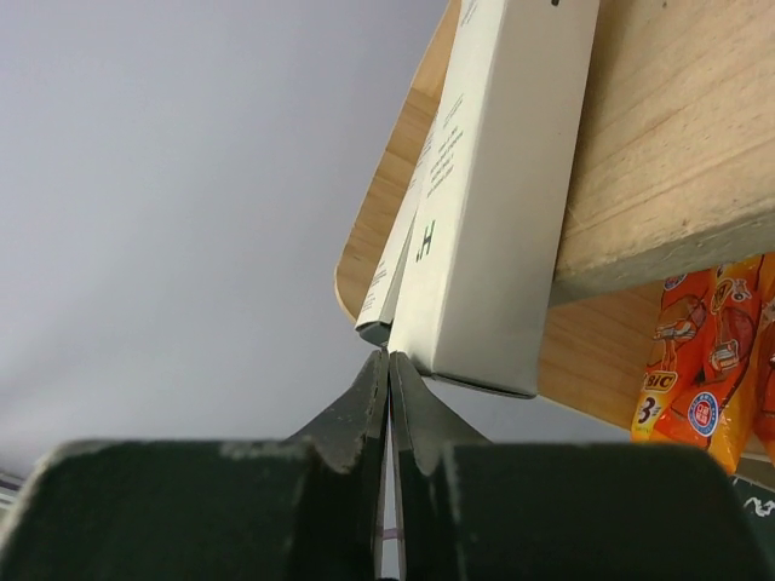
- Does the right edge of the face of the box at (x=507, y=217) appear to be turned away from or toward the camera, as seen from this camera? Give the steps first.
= Normal (right, down, forward): [0.16, -0.15, -0.98]
Result: Away from the camera.
